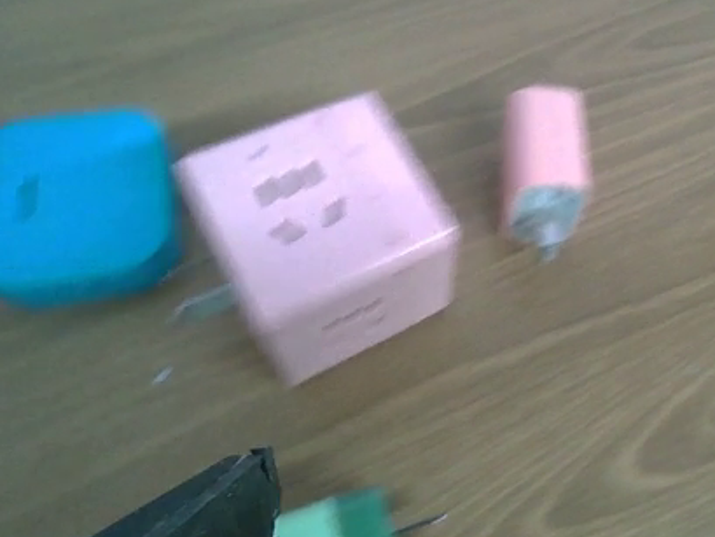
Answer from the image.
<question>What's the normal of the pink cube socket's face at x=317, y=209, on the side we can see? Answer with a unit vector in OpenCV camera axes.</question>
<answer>(-0.07, -0.40, -0.91)</answer>
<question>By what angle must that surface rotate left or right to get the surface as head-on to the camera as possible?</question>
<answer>Turn it 7 deg right</answer>
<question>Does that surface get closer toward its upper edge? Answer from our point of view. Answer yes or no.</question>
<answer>No</answer>
